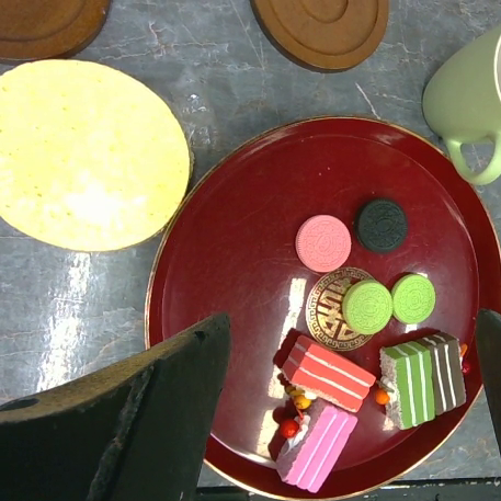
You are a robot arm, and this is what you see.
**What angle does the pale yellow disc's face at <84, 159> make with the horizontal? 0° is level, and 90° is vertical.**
1 degree

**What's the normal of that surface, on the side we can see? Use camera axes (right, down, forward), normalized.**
(0.22, 0.07, -0.97)

